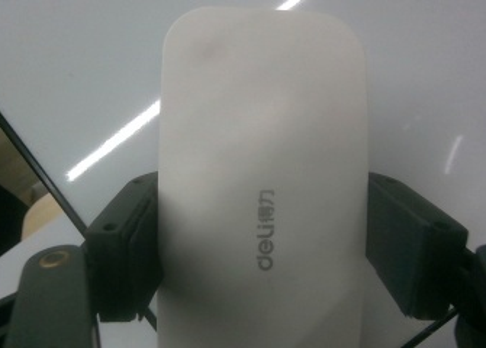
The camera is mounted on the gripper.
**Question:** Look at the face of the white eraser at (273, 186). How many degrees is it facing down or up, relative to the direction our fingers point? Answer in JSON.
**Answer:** {"direction": "up", "degrees": 20}

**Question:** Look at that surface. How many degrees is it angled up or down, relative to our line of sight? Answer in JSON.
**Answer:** {"direction": "none", "degrees": 0}

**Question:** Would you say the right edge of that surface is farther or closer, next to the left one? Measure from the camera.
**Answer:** farther

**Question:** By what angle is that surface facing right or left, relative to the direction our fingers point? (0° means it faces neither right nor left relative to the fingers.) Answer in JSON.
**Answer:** {"direction": "right", "degrees": 2}

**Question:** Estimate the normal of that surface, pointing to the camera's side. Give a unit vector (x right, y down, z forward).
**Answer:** (0.08, -0.04, -1.00)

